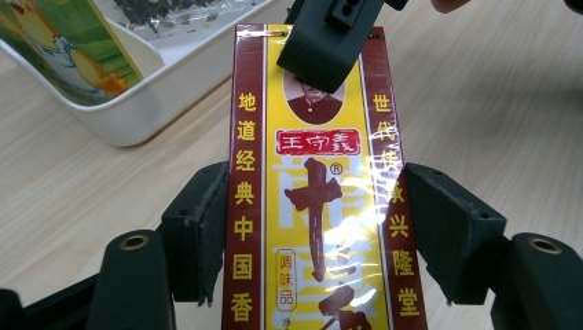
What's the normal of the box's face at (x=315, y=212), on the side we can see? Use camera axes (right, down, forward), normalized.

x=0.07, y=-0.36, z=-0.93

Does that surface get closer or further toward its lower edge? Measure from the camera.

closer

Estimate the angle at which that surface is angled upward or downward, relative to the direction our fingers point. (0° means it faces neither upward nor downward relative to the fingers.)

38° up

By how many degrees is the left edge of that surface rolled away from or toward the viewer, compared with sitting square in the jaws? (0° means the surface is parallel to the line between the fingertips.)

4° toward

